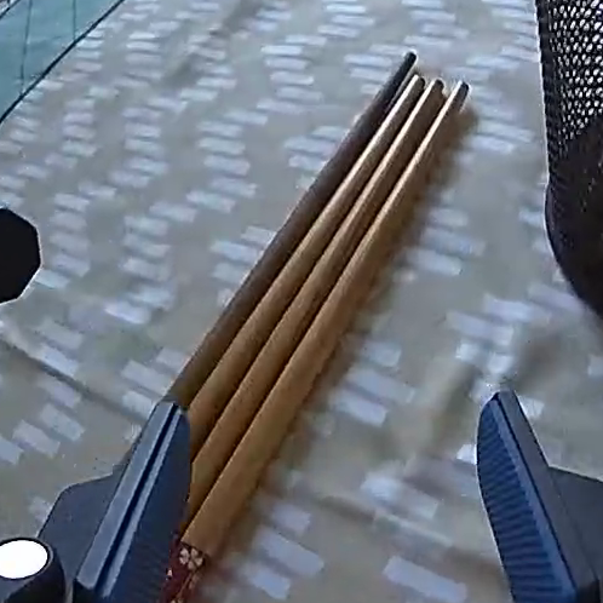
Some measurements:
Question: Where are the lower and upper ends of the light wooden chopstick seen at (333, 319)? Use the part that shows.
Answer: (196, 549) and (468, 86)

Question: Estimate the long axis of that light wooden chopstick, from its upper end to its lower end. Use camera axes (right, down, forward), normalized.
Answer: [-0.47, 0.76, -0.44]

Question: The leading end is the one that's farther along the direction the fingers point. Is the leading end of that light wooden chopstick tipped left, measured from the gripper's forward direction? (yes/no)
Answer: No

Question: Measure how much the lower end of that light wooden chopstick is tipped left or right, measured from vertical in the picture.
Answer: 30 deg left

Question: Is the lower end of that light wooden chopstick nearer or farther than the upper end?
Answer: Nearer

